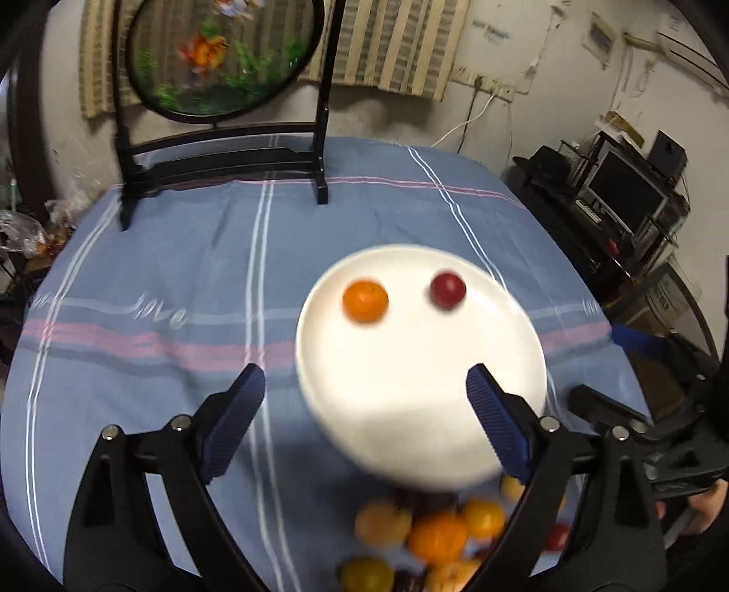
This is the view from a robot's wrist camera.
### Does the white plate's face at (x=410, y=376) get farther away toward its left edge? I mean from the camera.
No.

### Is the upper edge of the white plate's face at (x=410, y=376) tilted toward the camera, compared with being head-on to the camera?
No.

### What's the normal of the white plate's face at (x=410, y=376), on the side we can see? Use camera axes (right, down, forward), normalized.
(0.17, -0.61, -0.77)

